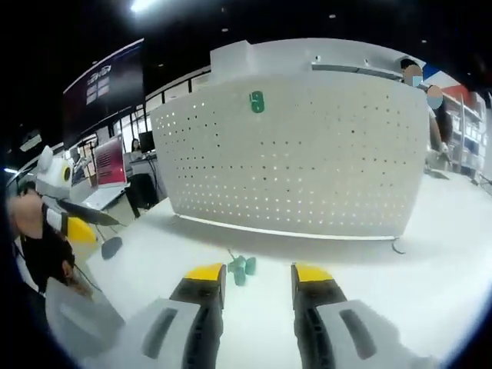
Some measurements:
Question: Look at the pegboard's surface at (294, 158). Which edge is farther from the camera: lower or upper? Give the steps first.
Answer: Normal (right, down, forward): x=-0.37, y=0.40, z=-0.84
Result: the lower edge

